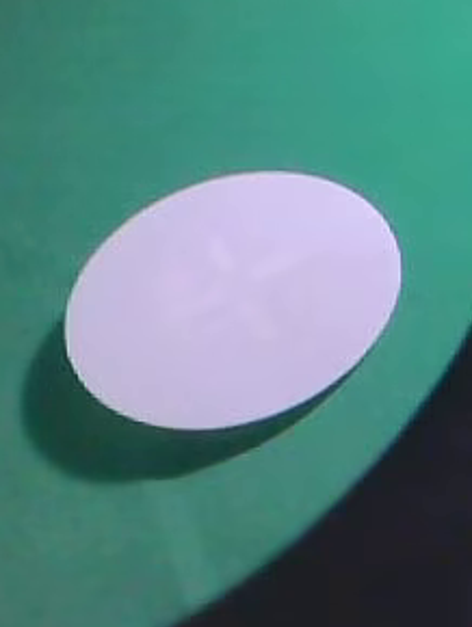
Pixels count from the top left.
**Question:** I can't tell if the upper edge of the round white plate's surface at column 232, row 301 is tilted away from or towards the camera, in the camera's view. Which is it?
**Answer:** away

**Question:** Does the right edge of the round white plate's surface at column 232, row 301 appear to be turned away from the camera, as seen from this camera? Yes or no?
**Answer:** no

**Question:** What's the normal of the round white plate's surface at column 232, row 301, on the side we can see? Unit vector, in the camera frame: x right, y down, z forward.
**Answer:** [-0.25, -0.62, -0.74]

